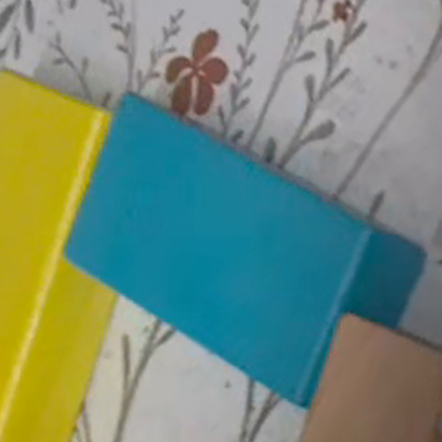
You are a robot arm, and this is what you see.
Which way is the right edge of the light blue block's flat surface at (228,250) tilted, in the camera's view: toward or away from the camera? Toward.
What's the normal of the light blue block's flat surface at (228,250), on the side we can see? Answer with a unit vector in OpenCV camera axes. x=-0.69, y=-0.22, z=-0.69
